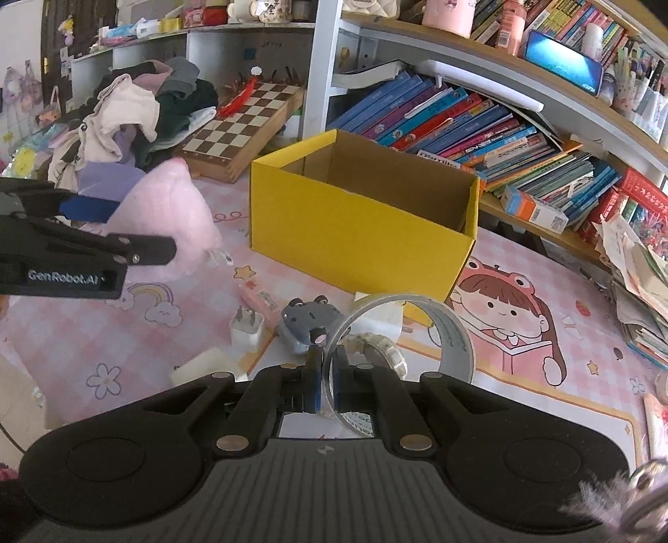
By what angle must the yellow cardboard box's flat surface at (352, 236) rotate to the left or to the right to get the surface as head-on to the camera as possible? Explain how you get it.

Normal (right, down, forward): (-0.45, 0.50, -0.74)
Result: turn it 27° right

